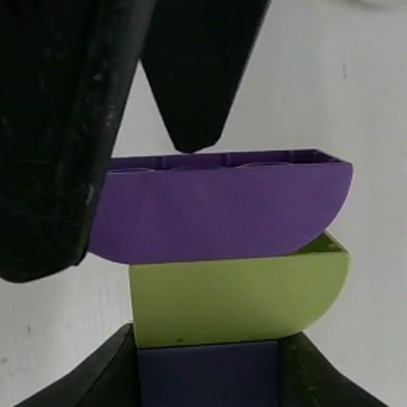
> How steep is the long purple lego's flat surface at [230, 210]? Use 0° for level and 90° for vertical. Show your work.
Normal (right, down, forward): x=0.07, y=0.20, z=-0.98
Up: x=0.34, y=-0.14, z=-0.93
Result: 25 deg
